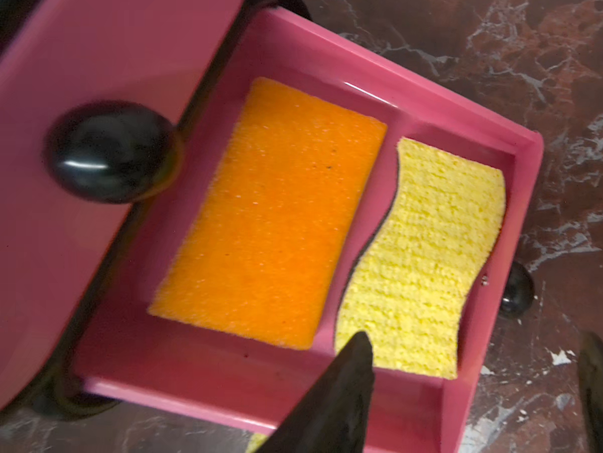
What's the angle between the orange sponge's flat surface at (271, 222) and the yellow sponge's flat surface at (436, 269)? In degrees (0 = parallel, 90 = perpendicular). 3°
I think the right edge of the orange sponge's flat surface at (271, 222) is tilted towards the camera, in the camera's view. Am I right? Yes
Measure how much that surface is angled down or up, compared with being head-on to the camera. Down by 2°
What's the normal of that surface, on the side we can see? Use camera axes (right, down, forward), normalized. (-0.17, 0.04, -0.99)
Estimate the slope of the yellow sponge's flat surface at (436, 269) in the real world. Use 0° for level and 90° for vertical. 17°
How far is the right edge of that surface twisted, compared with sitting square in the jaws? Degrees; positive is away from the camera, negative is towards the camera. 15
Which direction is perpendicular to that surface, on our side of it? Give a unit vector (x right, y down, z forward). (-0.20, 0.00, -0.98)
